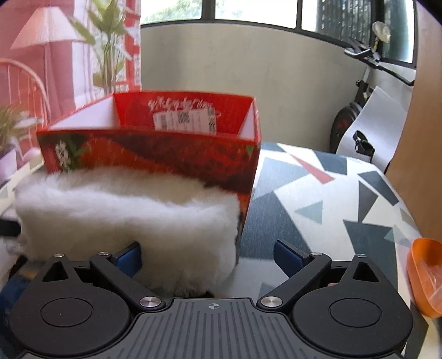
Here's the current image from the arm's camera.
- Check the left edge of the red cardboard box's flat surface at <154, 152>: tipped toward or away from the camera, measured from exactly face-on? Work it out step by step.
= Normal (right, down, forward): (-0.14, 0.53, -0.84)
Result: away
